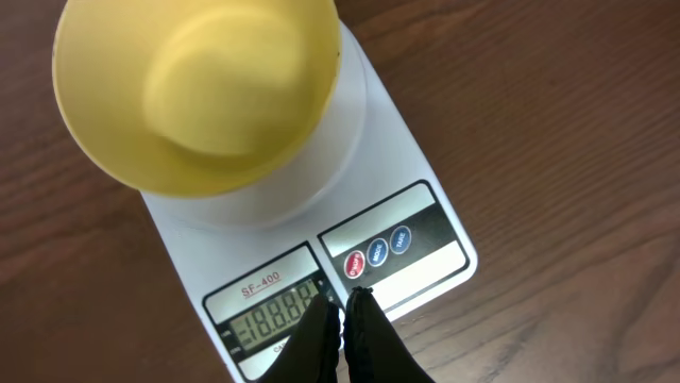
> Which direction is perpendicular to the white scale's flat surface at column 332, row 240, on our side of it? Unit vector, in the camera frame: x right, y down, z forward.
[-0.01, -0.03, -1.00]
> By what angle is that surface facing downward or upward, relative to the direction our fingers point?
Up by 28°
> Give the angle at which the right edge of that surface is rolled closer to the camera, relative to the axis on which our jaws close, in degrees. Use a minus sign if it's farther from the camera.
0
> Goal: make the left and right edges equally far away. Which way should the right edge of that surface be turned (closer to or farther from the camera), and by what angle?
Turn it farther from the camera by 2°
